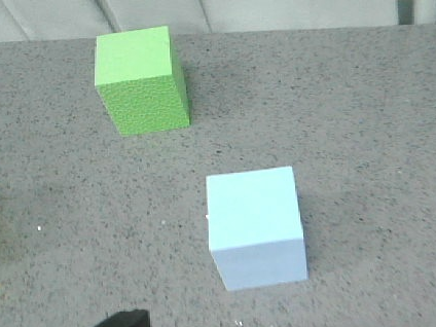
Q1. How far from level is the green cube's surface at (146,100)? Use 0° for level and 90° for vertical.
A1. 90 deg.

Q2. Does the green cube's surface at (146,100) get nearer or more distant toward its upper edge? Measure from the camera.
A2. Nearer.

